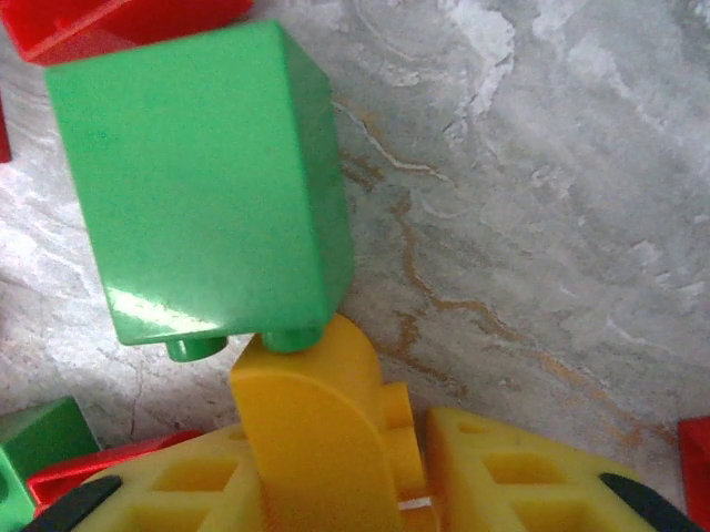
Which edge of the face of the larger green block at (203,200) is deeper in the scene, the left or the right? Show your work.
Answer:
Normal (right, down, forward): [-0.09, 0.20, -0.98]
Result: left
